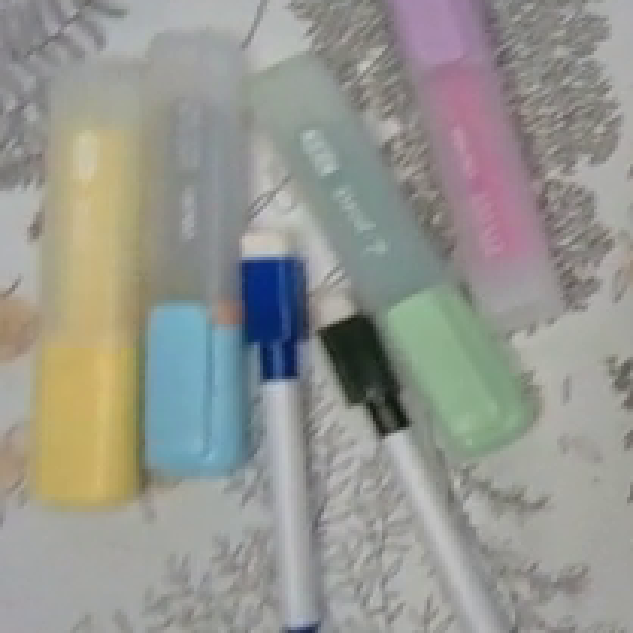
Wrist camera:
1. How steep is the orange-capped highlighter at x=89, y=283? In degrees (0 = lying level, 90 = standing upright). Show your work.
Ends: lower x=84, y=508; upper x=95, y=56
Axis, upper to lower (right, down, forward): x=-0.02, y=0.99, z=-0.11
Up: x=-0.35, y=-0.07, z=-0.94
Result: 2°.
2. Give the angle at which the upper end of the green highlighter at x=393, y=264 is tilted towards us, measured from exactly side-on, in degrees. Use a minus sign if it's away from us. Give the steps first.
Ends: upper x=278, y=64; lower x=499, y=446
Axis, lower to upper (right, down, forward): x=-0.43, y=-0.86, z=0.28
Result: -17
